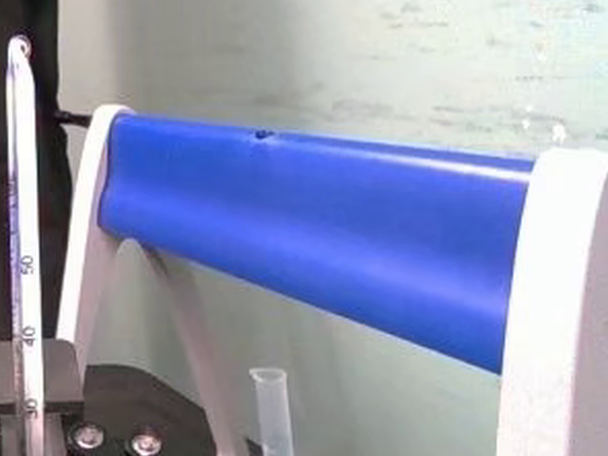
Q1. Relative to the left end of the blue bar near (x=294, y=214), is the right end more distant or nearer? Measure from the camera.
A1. Nearer

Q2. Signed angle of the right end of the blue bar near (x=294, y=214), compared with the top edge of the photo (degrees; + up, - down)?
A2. -17

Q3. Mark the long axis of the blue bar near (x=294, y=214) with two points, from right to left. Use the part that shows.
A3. (x=520, y=283) and (x=105, y=156)

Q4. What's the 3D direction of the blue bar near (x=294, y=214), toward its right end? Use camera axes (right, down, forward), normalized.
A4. x=0.67, y=0.21, z=-0.71

